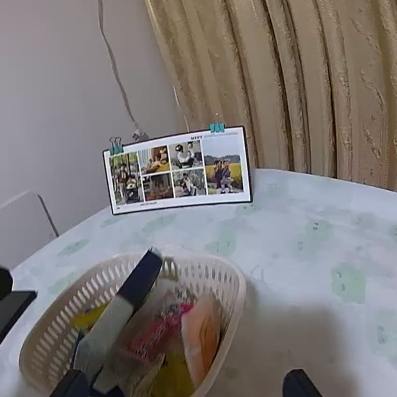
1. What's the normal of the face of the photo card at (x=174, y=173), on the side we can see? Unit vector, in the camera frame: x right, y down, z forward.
[-0.26, 0.10, -0.96]
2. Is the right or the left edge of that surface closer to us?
right
